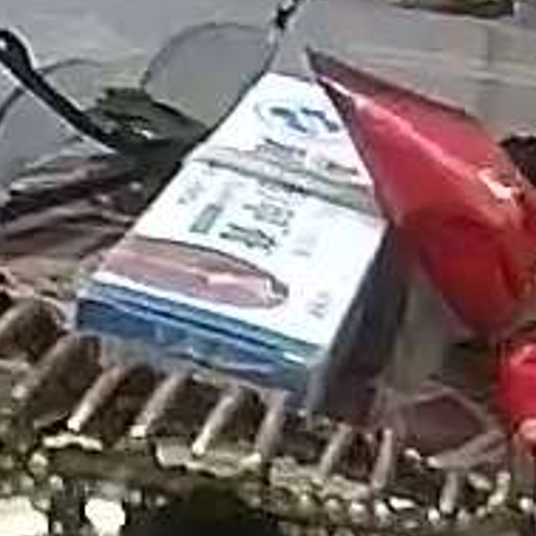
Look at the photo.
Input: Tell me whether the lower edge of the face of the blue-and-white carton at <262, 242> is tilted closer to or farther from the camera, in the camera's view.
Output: Closer
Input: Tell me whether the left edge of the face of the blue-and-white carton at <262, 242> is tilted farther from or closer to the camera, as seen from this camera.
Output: Closer
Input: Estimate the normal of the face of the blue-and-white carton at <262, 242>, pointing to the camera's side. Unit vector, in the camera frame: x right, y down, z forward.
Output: x=0.17, y=-0.90, z=-0.39
